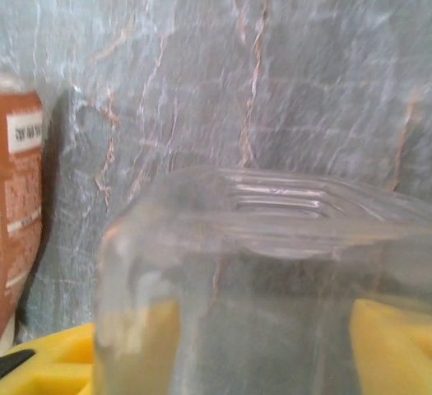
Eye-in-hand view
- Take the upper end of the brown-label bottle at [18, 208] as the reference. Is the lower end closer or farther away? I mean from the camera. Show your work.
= Ends: lower [13, 331]; upper [22, 90]
Axis, upper to lower (right, down, forward): x=-0.24, y=0.88, z=0.40
Result: Farther away
